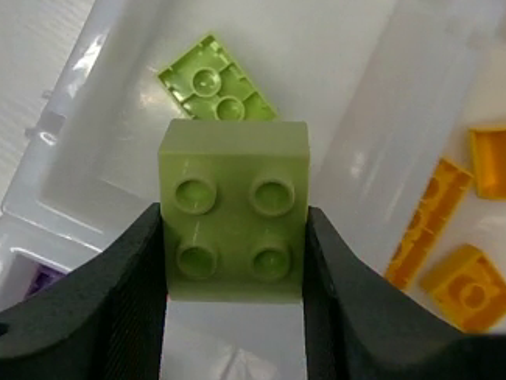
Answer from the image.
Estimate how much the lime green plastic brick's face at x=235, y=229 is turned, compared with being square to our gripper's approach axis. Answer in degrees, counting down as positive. -33
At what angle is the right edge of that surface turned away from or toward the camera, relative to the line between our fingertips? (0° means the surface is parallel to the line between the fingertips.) 2 degrees away
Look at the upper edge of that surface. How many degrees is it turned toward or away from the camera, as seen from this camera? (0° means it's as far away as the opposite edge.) 25 degrees toward
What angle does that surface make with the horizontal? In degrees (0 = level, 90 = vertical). 14 degrees
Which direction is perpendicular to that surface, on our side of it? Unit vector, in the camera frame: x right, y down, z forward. x=0.01, y=0.37, z=-0.93
